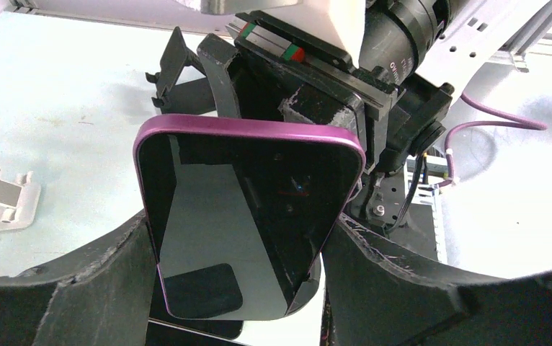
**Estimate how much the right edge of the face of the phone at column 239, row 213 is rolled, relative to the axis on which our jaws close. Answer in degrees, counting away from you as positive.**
1

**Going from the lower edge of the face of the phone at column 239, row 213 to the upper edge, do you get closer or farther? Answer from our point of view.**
closer

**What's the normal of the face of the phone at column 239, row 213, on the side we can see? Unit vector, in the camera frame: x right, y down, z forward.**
[0.09, 0.64, -0.76]

